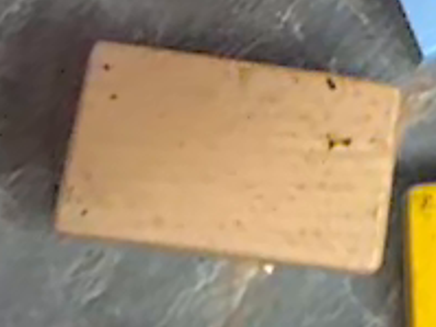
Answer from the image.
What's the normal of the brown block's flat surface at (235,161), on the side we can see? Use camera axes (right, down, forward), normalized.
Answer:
[-0.01, -0.07, -1.00]
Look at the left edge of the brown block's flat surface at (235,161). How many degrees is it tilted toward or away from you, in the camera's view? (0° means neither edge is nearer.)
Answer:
0°
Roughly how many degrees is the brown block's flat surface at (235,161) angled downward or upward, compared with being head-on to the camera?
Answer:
4° upward
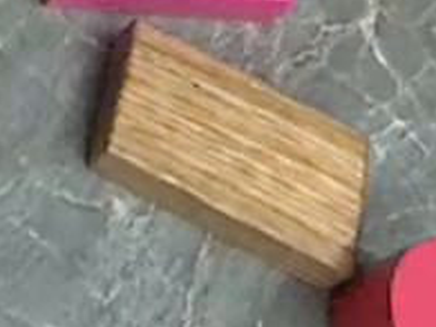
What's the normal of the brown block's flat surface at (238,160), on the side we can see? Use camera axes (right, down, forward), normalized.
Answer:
[0.38, -0.20, -0.90]
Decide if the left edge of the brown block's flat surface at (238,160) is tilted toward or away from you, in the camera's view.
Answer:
toward me
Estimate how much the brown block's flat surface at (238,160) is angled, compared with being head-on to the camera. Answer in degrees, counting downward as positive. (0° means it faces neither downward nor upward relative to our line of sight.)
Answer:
-13
